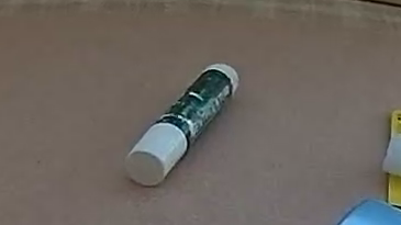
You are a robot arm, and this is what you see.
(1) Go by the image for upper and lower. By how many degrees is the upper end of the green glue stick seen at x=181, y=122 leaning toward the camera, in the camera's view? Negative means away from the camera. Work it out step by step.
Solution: Ends: upper x=232, y=67; lower x=133, y=180
Axis, lower to upper (right, down, forward): [0.41, -0.49, 0.77]
Result: -50
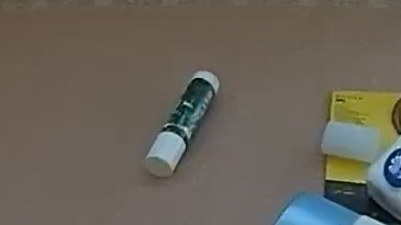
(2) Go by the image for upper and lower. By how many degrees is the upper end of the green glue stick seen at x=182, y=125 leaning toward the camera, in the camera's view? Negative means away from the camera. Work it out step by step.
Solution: Ends: upper x=210, y=73; lower x=154, y=177
Axis, lower to upper (right, down, forward): [0.36, -0.67, 0.66]
Result: -40
